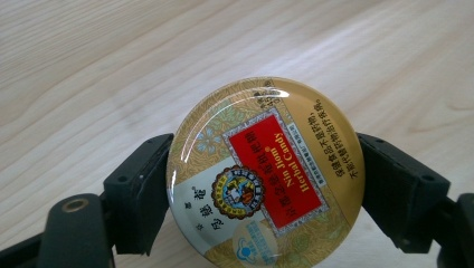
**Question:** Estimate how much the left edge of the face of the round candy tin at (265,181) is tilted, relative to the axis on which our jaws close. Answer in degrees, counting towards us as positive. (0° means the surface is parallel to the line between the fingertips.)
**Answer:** 3

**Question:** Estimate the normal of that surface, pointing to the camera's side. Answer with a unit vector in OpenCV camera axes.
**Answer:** x=0.04, y=-0.02, z=-1.00

